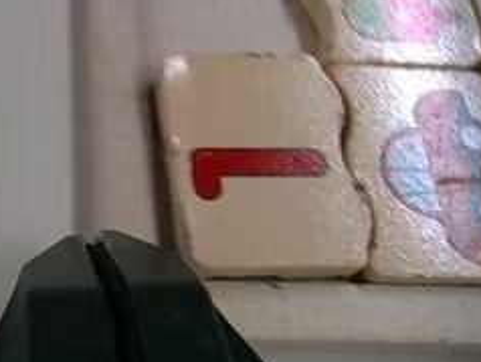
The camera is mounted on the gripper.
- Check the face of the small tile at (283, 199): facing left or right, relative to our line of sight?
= Right
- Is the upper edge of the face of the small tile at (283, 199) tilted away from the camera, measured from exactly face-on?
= Yes
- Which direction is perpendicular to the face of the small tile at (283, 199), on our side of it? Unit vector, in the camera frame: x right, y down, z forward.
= (0.29, -0.41, -0.86)
